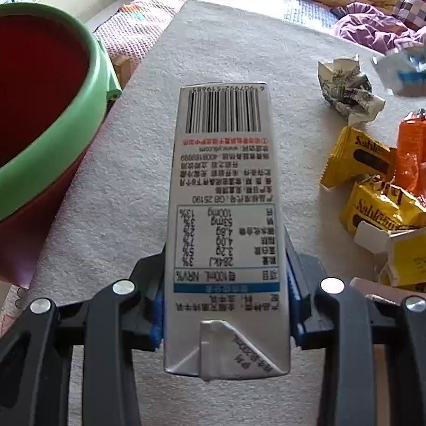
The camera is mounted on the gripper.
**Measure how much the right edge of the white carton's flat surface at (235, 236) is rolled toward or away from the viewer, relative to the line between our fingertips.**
Toward by 2 degrees.

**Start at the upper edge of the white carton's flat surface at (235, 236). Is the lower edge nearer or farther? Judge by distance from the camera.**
Nearer.

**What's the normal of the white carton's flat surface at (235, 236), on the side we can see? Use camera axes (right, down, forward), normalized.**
x=-0.08, y=-0.27, z=-0.96

